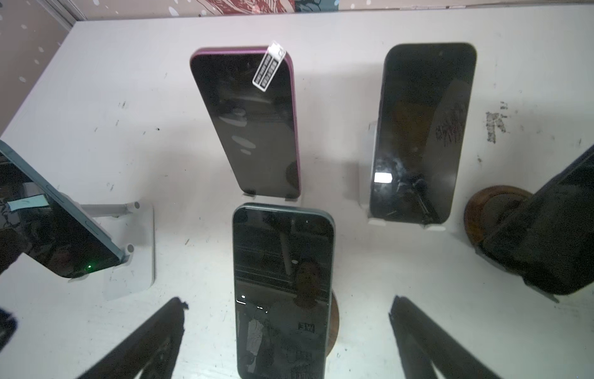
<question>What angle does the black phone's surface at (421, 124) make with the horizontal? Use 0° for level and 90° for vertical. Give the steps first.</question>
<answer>Normal (right, down, forward): x=-0.15, y=0.25, z=-0.96
Up: x=-0.09, y=-0.34, z=-0.93
Result: 35°.</answer>
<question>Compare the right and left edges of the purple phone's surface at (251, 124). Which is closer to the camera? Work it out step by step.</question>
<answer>Normal (right, down, forward): x=-0.15, y=0.80, z=-0.58
Result: The right edge.</answer>
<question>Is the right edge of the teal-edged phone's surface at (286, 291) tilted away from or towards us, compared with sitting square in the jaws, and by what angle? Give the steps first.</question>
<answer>Normal (right, down, forward): x=-0.15, y=0.26, z=-0.95
Line between the fingertips: x=1.00, y=0.00, z=0.04
Result: 11° towards us.</answer>
